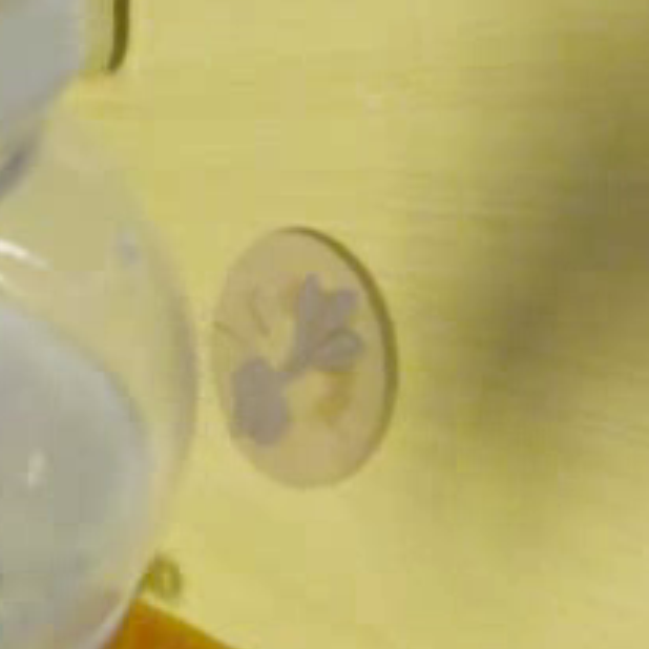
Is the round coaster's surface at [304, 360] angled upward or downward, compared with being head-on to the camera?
Downward.

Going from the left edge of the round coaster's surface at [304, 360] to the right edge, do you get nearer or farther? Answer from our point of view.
Nearer.

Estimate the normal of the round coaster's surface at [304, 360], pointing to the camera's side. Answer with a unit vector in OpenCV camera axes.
[-0.79, 0.10, -0.60]

